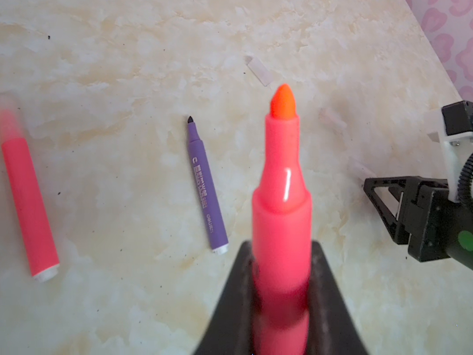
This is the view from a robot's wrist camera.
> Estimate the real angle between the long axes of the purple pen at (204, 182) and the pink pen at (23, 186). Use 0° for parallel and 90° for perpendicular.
9 degrees
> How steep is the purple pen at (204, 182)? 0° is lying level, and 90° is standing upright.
1 degree
